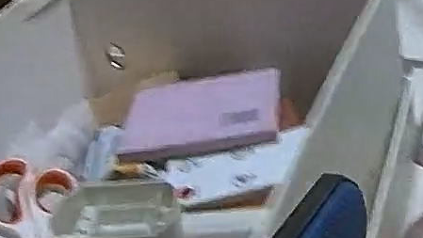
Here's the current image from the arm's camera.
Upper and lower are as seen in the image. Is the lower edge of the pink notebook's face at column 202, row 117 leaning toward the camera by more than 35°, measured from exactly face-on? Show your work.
Normal (right, down, forward): x=-0.27, y=-0.81, z=-0.52
Result: Yes.
